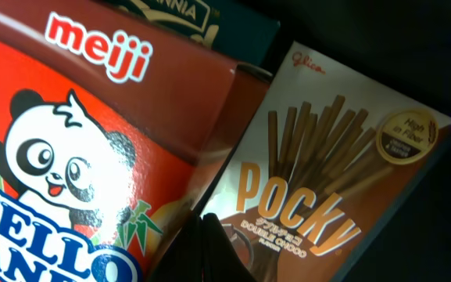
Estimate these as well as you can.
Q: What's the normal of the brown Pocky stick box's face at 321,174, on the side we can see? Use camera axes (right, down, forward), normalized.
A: [-0.01, 0.23, -0.97]
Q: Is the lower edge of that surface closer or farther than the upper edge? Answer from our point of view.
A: Farther
